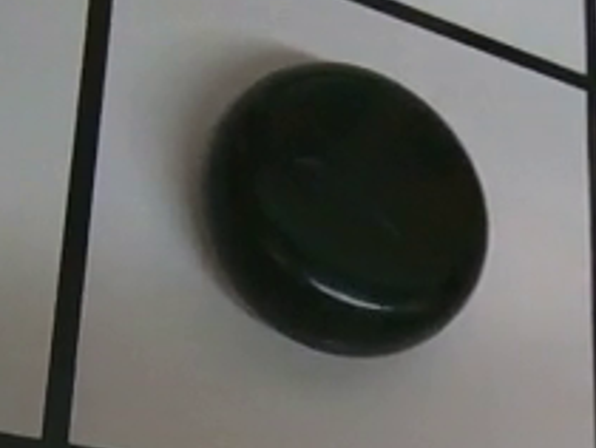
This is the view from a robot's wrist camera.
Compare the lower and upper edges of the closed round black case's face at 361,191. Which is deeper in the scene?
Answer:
The upper edge
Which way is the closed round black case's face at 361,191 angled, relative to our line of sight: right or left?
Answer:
Right
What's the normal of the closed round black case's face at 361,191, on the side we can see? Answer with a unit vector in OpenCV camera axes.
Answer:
x=0.39, y=-0.41, z=-0.82
